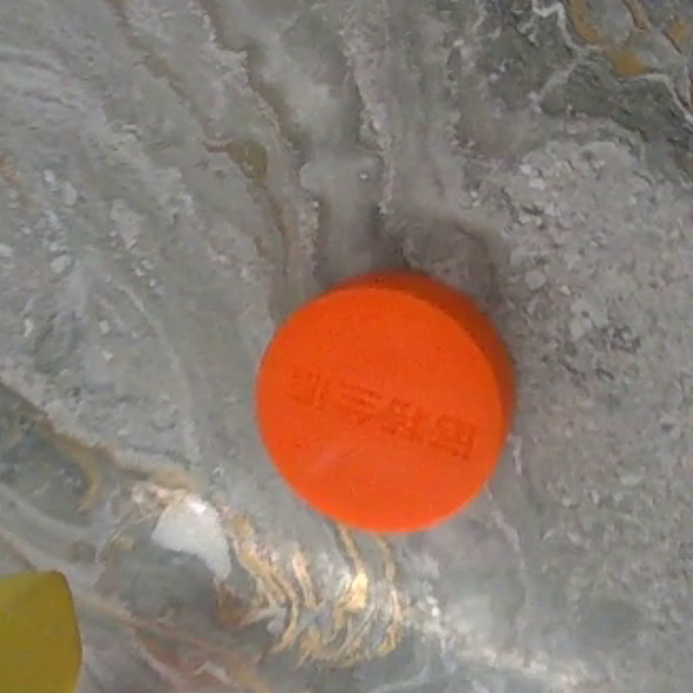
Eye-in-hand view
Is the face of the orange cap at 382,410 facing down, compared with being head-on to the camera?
yes

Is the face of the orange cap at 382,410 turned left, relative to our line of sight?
yes

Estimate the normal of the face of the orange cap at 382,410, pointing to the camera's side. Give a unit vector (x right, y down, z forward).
(-0.29, 0.22, -0.93)

